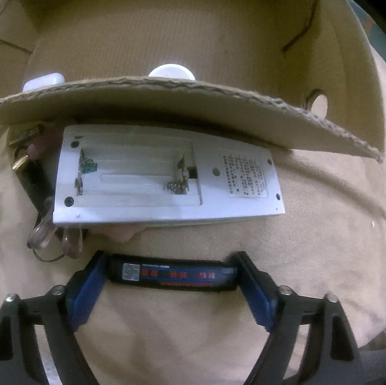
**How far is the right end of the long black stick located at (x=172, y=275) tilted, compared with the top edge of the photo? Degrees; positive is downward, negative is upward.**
4

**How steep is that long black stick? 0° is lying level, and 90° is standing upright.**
2 deg.

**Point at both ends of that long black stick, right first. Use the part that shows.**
(x=239, y=276) and (x=105, y=266)

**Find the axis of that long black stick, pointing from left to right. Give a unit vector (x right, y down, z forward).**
(0.99, 0.07, 0.08)

